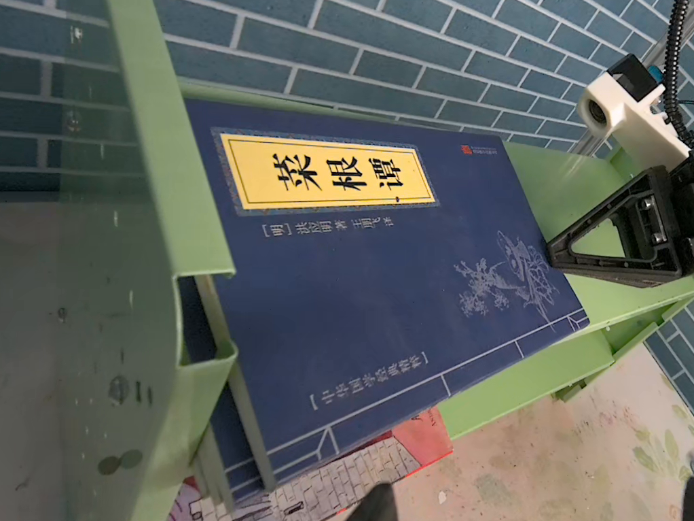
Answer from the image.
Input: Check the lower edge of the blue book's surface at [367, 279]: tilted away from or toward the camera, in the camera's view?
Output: toward
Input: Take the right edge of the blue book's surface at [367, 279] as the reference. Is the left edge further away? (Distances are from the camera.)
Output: no
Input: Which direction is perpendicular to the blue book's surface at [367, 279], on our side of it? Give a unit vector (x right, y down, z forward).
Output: (0.40, -0.43, -0.81)
